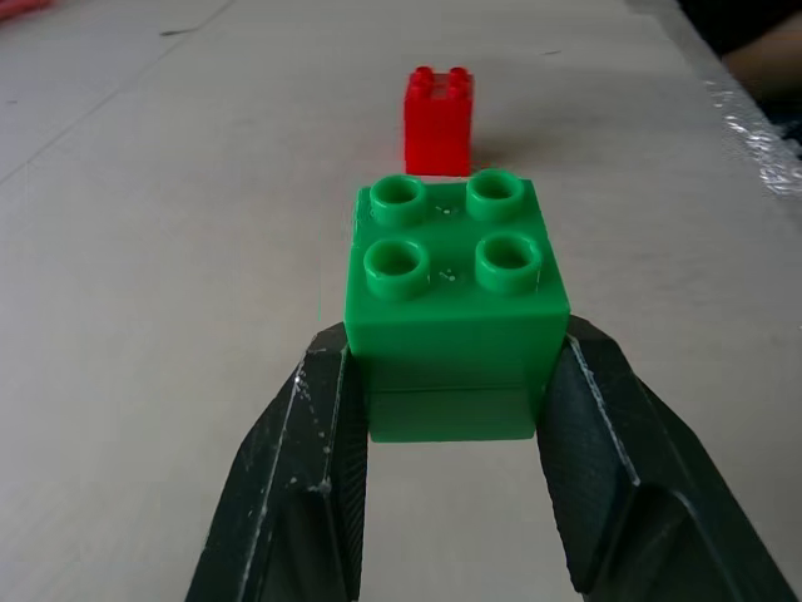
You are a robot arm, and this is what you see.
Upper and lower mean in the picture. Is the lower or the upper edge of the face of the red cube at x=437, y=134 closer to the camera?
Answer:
the upper edge
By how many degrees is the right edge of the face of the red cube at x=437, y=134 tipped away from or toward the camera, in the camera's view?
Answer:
2 degrees toward the camera
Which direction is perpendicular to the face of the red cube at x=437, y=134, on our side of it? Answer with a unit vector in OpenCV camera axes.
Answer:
(-0.09, 0.65, -0.75)
